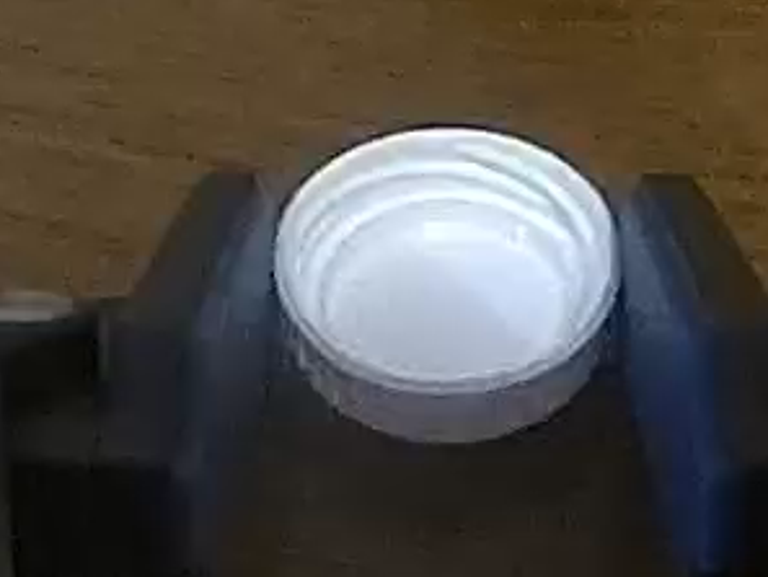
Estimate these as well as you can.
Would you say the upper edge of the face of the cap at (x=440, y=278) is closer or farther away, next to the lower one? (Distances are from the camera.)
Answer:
farther away
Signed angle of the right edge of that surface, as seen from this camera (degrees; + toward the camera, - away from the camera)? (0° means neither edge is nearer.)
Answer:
3
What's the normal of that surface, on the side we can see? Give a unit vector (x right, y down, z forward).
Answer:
(-0.07, -0.50, -0.86)
